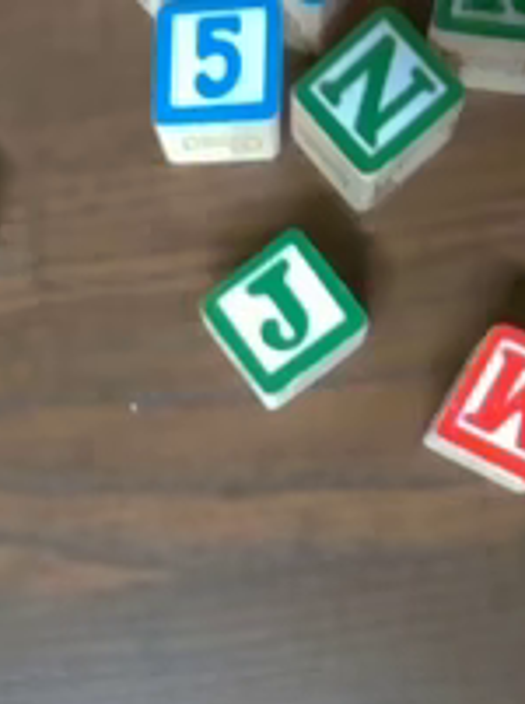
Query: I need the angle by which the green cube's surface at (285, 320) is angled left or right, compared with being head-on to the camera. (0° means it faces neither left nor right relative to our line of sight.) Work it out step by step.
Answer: Normal (right, down, forward): (-0.05, -0.16, -0.99)
Result: 2 degrees left
